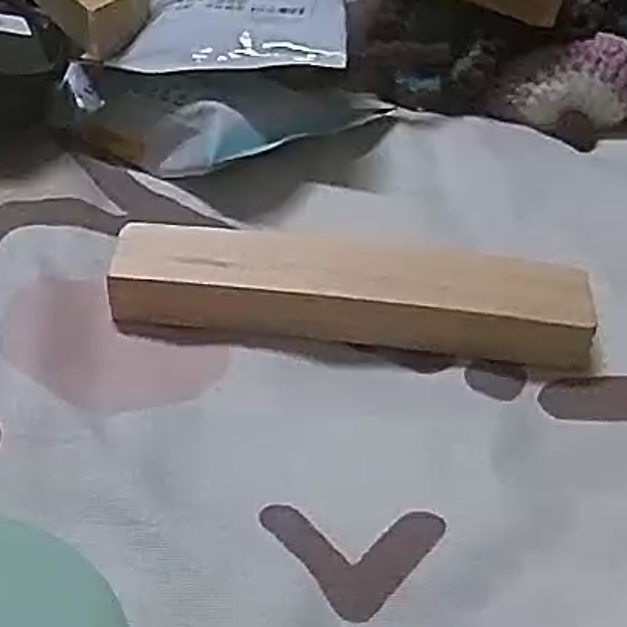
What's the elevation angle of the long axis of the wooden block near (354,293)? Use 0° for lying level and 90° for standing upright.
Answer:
0°
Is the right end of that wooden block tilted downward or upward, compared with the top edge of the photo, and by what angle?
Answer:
downward by 7°
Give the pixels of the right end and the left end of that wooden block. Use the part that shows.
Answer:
(596,326) and (108,268)
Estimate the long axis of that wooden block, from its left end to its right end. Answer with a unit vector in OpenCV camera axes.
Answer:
(0.99, 0.10, -0.01)
